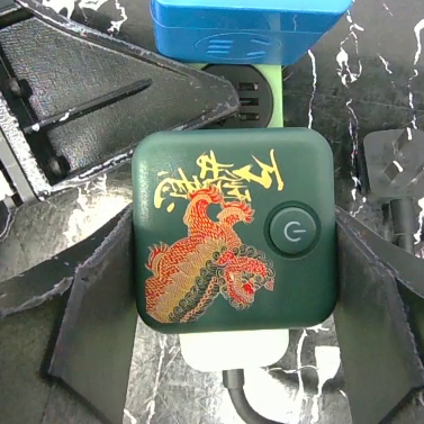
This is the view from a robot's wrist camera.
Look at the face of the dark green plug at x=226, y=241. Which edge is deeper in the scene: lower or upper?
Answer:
Lower
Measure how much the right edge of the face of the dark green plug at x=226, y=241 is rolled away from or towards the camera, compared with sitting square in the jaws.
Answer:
2° away
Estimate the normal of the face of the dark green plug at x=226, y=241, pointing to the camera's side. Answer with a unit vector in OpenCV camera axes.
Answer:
[-0.03, 0.13, -0.99]
